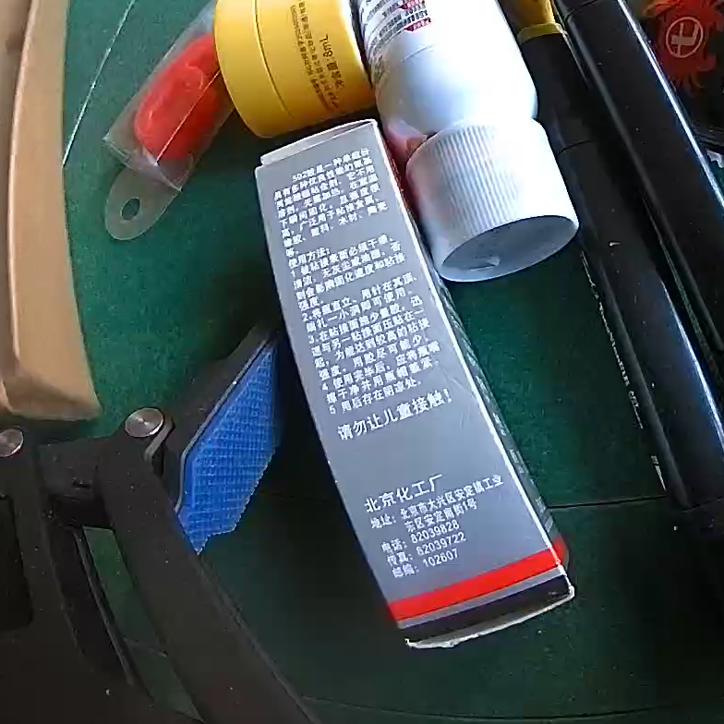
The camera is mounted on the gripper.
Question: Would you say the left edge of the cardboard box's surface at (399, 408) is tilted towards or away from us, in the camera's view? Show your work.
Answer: Normal (right, down, forward): (-0.33, -0.21, -0.92)
Result: Away from us

